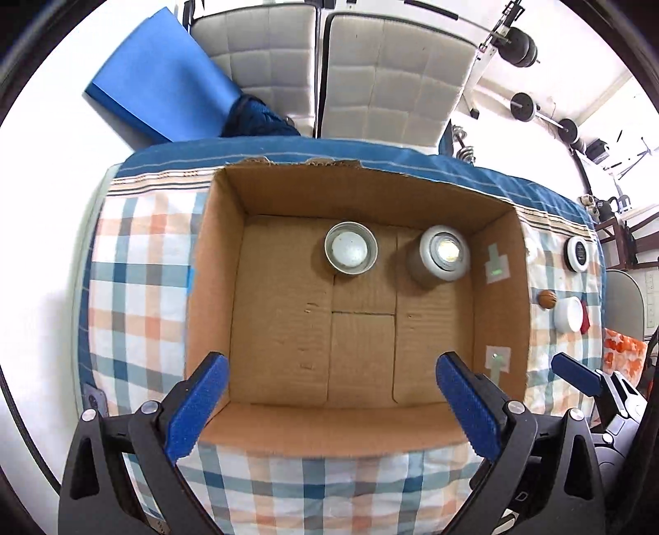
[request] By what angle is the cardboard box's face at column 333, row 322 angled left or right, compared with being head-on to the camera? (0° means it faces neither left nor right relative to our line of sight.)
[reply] 6° right
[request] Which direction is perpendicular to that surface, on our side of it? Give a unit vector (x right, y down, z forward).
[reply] x=0.09, y=-0.22, z=-0.97
